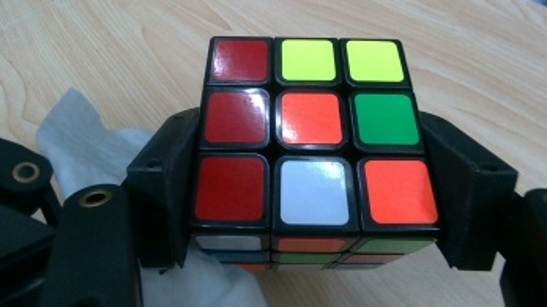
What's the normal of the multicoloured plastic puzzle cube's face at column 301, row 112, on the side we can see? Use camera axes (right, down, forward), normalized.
(0.02, -0.43, -0.90)

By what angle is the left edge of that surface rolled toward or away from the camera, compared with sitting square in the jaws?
0 deg

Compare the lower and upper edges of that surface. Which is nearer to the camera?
lower

